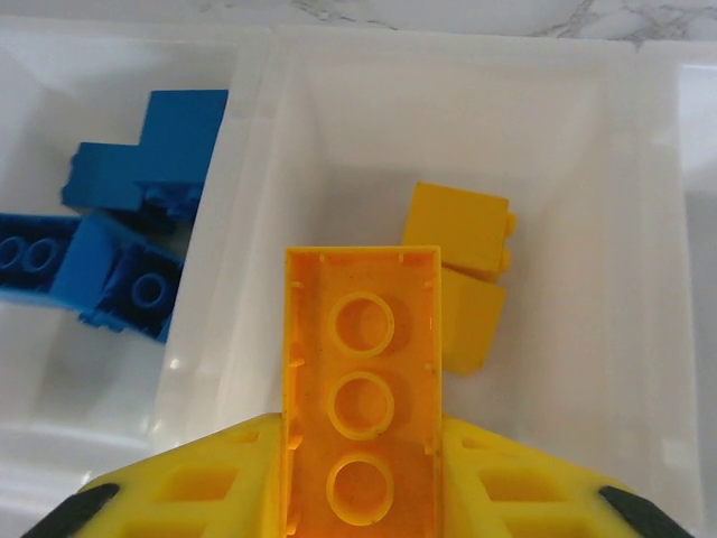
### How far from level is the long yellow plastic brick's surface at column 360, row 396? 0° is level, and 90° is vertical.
7°

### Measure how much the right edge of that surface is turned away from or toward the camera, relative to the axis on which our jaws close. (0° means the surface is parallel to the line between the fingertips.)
toward by 4°

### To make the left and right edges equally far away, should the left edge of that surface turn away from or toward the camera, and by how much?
turn it toward the camera by 5°

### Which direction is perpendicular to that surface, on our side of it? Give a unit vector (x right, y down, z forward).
x=-0.08, y=-0.17, z=-0.98

